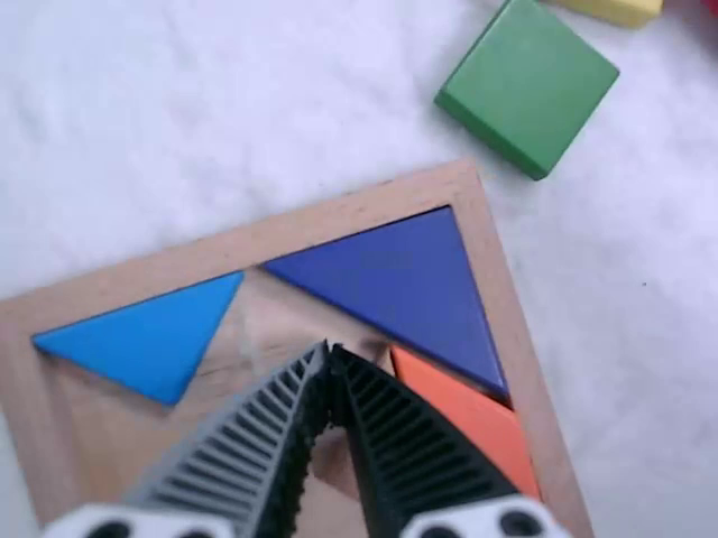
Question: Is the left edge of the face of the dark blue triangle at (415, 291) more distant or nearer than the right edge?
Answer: Nearer

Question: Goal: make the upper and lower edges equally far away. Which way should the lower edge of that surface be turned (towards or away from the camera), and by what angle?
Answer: Turn it away from the camera by 1°

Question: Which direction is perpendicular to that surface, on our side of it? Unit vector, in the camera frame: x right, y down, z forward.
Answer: [0.09, -0.07, -0.99]

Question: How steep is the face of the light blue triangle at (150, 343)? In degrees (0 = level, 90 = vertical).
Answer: 2°

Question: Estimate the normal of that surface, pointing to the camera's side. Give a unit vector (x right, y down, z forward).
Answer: [0.12, -0.09, -0.99]

